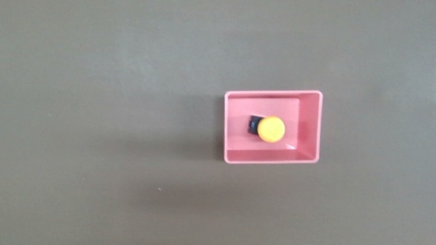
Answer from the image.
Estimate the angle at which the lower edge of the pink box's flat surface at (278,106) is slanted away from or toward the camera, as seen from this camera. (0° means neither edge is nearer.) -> Away by 2 degrees.
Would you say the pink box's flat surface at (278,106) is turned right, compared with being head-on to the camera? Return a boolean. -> True
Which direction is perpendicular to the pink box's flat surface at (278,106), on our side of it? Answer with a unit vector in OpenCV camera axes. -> [0.12, 0.08, -0.99]
